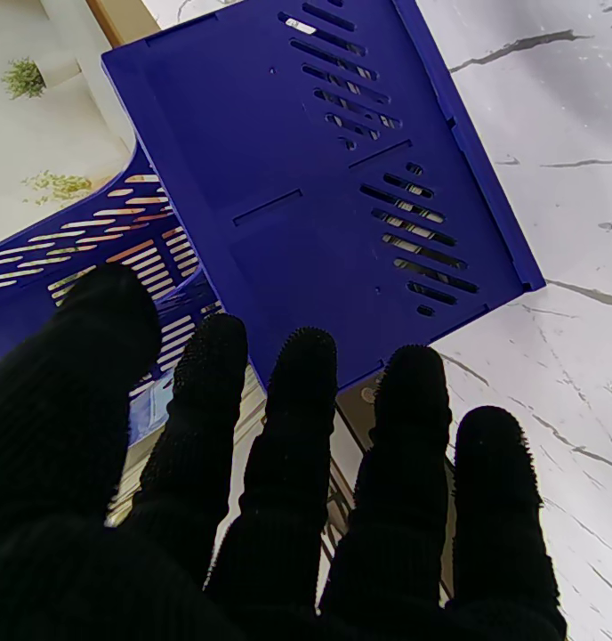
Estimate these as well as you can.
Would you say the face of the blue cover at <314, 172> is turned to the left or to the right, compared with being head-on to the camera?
right
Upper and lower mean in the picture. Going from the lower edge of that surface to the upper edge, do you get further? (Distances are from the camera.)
yes
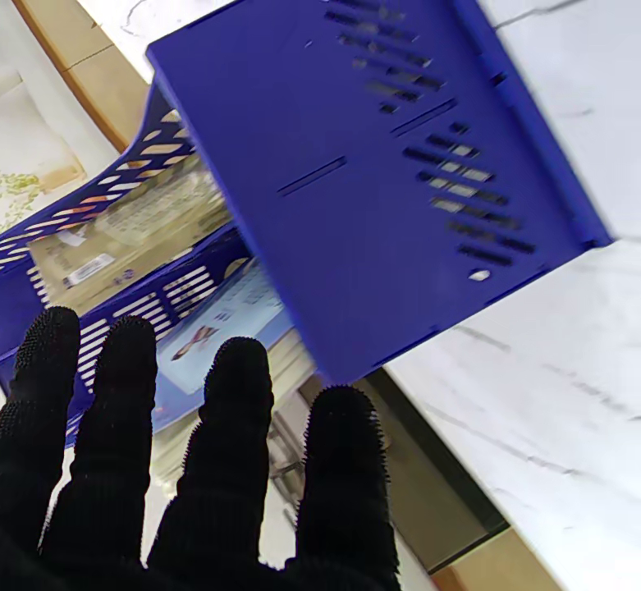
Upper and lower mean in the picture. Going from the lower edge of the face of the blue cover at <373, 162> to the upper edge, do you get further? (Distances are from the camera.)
yes
